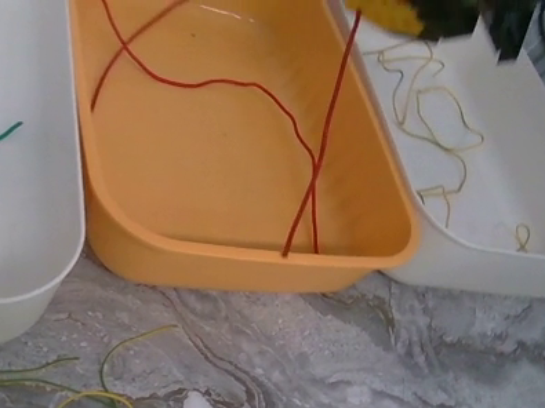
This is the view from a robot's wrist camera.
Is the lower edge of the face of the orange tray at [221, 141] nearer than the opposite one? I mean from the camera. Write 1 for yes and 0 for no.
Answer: 1
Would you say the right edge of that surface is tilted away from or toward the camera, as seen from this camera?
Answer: Away
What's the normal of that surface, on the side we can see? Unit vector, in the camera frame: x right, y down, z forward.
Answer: (0.49, -0.58, -0.65)
